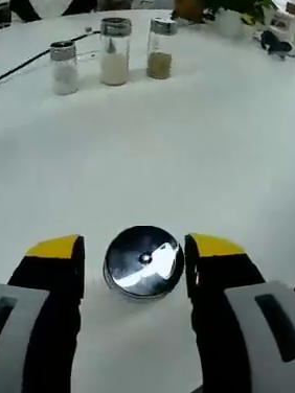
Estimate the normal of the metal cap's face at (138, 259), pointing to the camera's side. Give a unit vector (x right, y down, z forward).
x=0.04, y=-0.61, z=-0.79
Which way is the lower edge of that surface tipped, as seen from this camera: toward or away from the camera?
toward
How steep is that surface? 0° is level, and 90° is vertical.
7 degrees
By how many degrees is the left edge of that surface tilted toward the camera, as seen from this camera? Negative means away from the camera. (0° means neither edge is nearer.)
1
